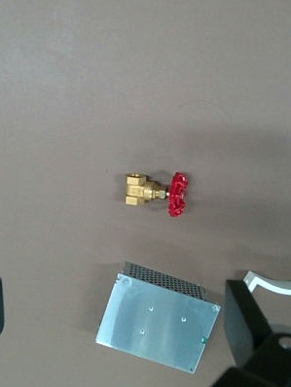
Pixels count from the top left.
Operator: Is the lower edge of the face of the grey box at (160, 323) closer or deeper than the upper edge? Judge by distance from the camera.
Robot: deeper
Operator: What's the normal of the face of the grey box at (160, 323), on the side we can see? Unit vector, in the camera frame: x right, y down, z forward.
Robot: x=-0.02, y=0.24, z=-0.97
